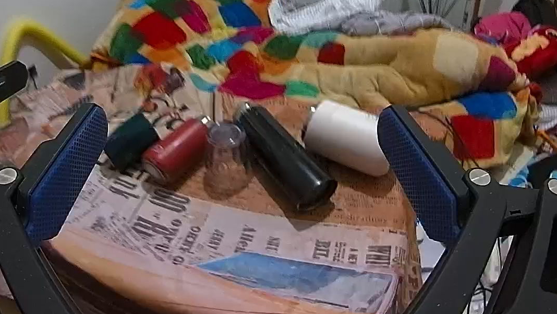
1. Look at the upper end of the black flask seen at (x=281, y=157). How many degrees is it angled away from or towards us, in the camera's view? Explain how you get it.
Ends: upper (x=241, y=104); lower (x=321, y=208)
Axis, lower to upper (right, down, forward): x=-0.50, y=-0.67, z=0.55
Result: 35 degrees away
